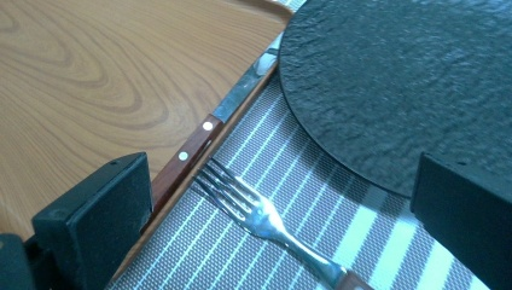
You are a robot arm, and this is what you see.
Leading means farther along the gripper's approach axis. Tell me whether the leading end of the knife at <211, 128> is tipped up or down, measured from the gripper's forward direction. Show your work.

Ends: upper <286, 36>; lower <132, 225>
Axis, lower to upper (right, down, forward): x=0.54, y=-0.76, z=0.37
Fingers: x=-0.01, y=-0.31, z=0.95
Result: Up

